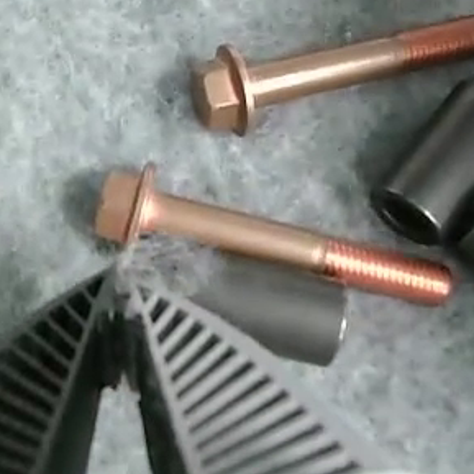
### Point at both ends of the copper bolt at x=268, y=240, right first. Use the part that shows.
x=450, y=290 and x=100, y=195

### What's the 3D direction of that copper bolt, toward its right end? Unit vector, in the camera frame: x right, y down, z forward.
x=0.95, y=0.25, z=0.16

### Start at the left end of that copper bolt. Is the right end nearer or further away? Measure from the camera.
further away

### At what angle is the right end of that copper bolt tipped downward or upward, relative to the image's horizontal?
down by 15 degrees

